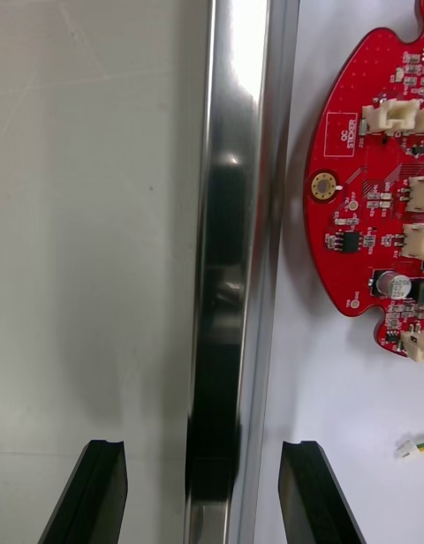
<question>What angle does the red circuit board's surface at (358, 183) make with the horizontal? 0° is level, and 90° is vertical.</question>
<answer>7°</answer>
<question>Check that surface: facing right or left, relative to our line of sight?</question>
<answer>right</answer>
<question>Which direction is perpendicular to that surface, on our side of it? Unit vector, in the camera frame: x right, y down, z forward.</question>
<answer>x=0.10, y=0.24, z=-0.97</answer>
